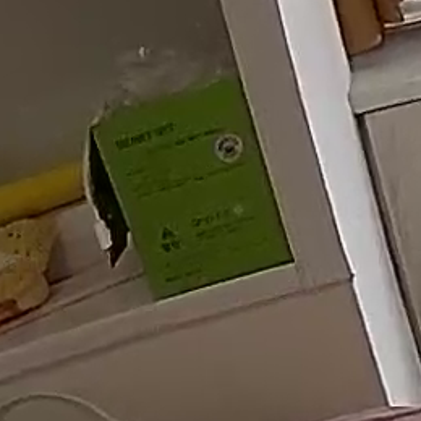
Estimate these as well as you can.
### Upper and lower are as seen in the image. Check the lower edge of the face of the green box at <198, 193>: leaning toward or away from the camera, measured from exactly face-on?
Away from the camera.

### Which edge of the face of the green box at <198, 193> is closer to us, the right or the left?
The right edge.

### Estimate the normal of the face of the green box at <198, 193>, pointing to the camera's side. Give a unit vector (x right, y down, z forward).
(-0.15, 0.36, -0.92)

